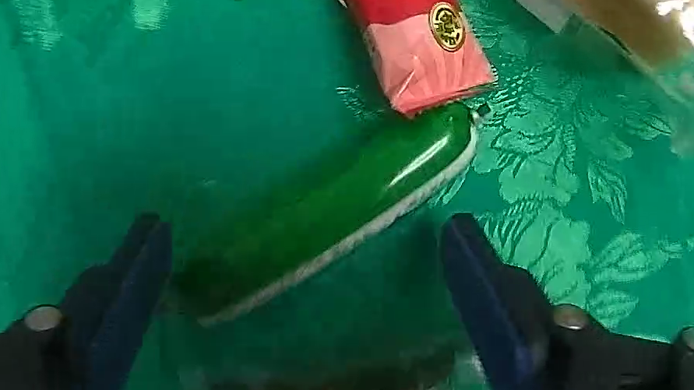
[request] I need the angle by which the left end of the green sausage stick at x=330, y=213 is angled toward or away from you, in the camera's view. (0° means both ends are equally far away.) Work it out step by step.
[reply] Ends: left x=181, y=304; right x=473, y=112
Axis, right to left (right, down, forward): x=-0.83, y=0.56, z=0.02
Result: Away from me by 4 degrees.
